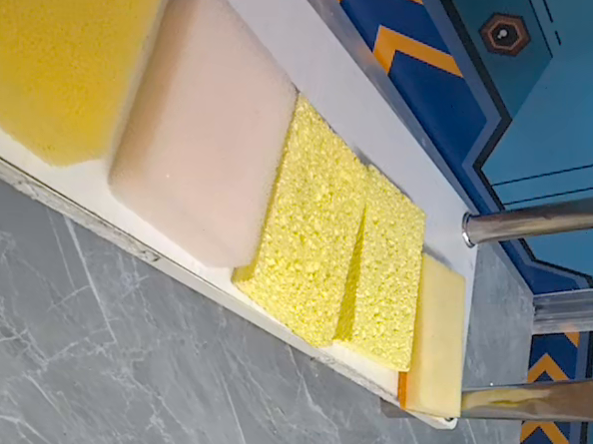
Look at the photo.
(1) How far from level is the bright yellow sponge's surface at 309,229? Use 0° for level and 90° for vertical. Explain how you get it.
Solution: Normal (right, down, forward): x=0.75, y=-0.14, z=-0.64
Up: x=0.76, y=-0.15, z=-0.63
Result: 1°
